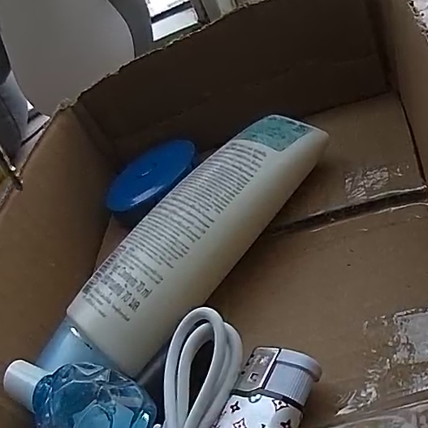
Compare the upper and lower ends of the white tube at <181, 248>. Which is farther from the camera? upper
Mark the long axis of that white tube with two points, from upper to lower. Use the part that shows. <316, 120> and <65, 391>
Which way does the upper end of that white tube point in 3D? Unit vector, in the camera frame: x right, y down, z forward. x=0.68, y=-0.66, z=0.32
